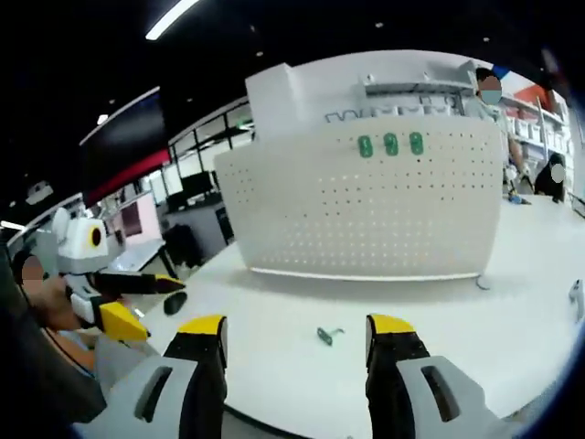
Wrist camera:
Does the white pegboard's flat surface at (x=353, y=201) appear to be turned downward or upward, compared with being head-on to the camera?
Down.
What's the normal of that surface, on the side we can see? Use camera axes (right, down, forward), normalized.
x=-0.40, y=0.37, z=-0.84
